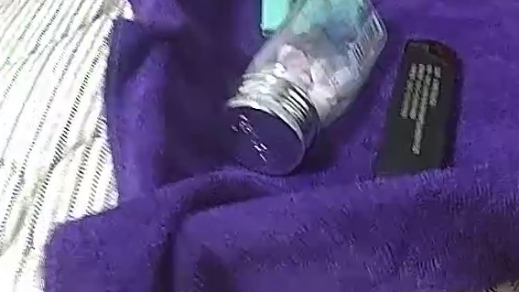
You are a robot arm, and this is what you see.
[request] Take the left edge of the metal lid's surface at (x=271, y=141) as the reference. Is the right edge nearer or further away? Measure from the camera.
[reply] nearer
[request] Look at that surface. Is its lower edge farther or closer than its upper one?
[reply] farther
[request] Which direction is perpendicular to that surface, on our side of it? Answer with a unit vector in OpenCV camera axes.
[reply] [-0.34, 0.67, -0.66]
